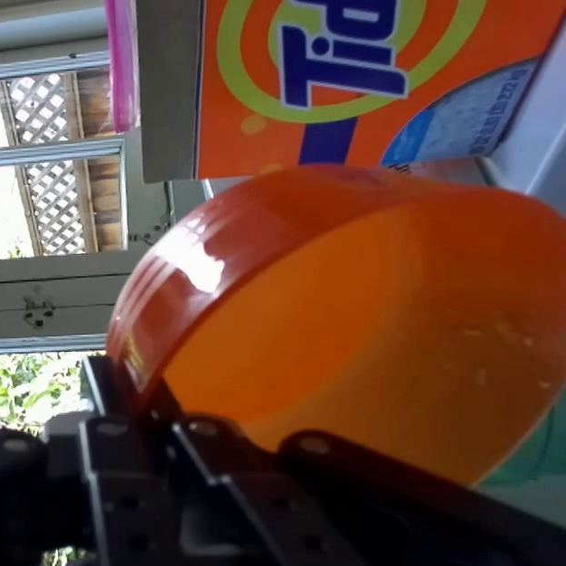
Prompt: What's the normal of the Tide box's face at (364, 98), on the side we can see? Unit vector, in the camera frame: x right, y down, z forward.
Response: [0.11, 0.81, -0.58]

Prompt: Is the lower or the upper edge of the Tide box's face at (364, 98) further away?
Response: lower

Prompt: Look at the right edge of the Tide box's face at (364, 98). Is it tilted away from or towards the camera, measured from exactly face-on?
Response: away

